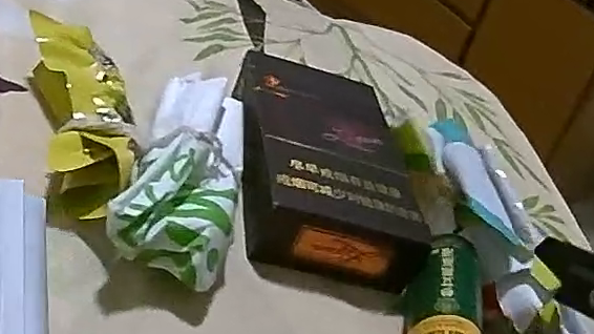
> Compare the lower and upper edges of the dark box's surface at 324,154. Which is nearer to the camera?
lower
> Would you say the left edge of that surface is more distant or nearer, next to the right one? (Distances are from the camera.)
nearer
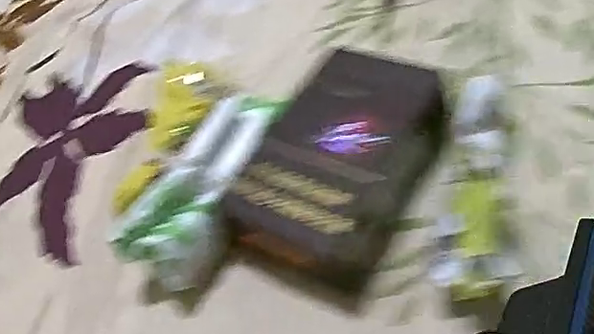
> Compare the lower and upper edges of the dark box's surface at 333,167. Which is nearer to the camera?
lower
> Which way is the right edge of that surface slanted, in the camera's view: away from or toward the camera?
toward
